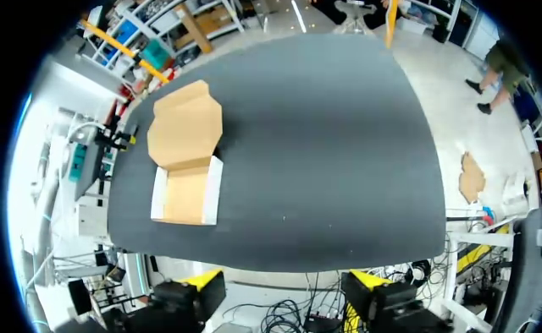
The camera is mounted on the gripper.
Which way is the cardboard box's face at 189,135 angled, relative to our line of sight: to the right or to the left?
Left

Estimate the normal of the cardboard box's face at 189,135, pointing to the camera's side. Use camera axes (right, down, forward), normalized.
[-0.28, 0.13, -0.95]

